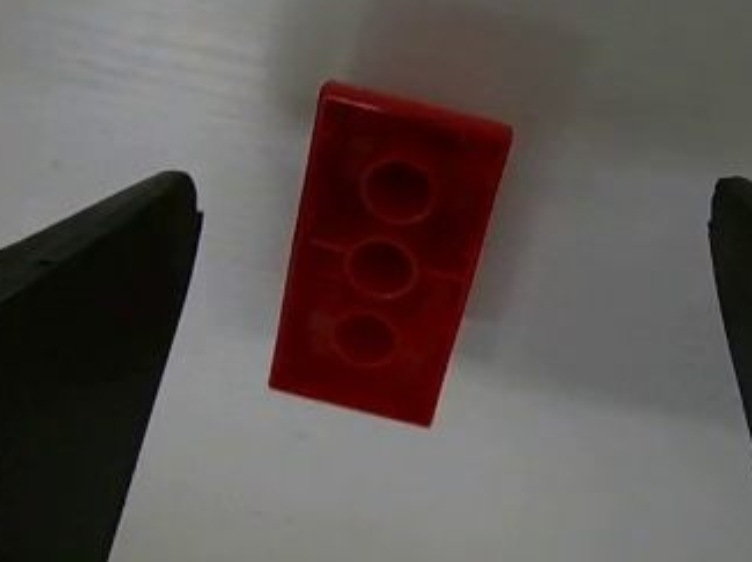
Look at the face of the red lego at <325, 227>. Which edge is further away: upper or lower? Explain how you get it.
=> Normal (right, down, forward): [-0.16, 0.56, -0.81]
Result: Lower.
